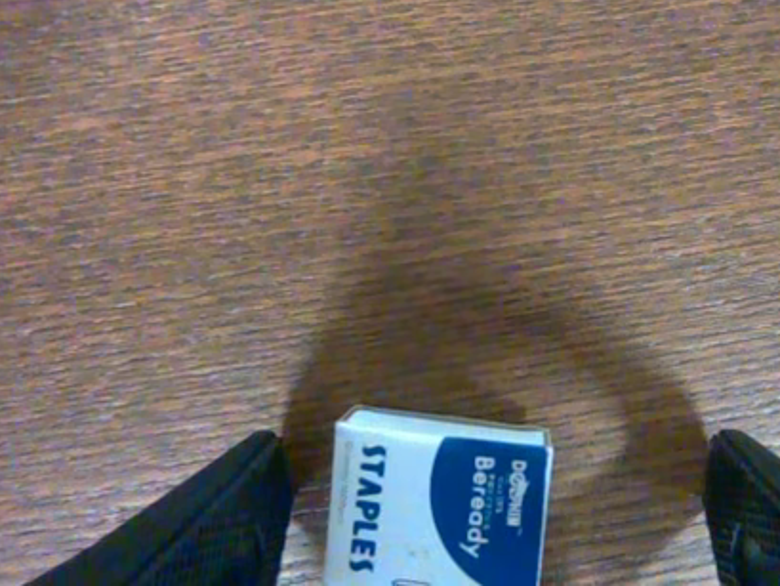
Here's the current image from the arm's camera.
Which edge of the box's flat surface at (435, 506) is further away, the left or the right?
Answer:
Left.
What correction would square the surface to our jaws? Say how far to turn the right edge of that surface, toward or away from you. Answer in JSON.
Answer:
{"turn": "away", "degrees": 2}
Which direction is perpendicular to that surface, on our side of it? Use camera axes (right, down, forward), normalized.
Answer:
[-0.21, -0.02, -0.98]
